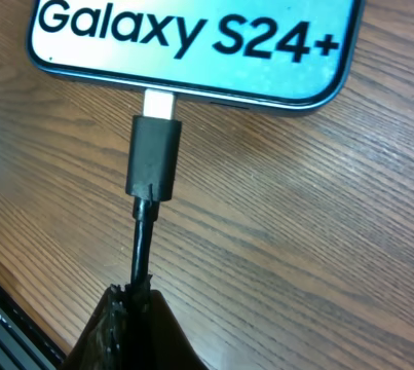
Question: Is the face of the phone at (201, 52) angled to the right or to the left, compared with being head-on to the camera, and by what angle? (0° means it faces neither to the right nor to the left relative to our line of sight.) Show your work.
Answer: Normal (right, down, forward): [-0.07, -0.03, -1.00]
Result: To the left by 6°

